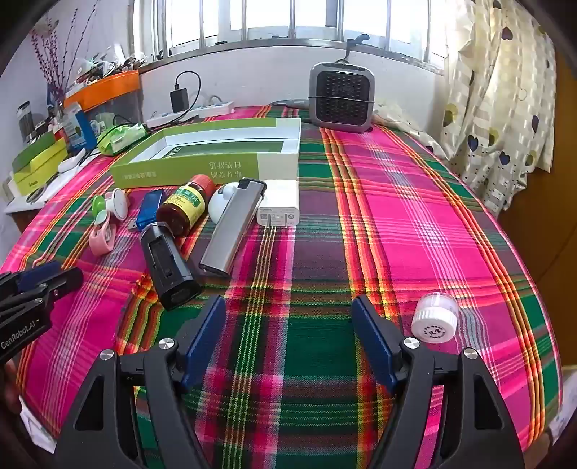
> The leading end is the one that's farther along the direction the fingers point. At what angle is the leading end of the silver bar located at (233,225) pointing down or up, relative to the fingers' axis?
48° up
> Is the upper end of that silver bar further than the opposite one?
yep
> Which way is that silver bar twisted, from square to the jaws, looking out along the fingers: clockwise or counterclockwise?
clockwise
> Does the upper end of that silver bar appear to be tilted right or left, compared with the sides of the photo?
right
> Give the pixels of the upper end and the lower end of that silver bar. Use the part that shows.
(255,177) and (212,273)
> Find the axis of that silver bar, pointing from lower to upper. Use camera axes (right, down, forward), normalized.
x=0.27, y=-0.84, z=0.47
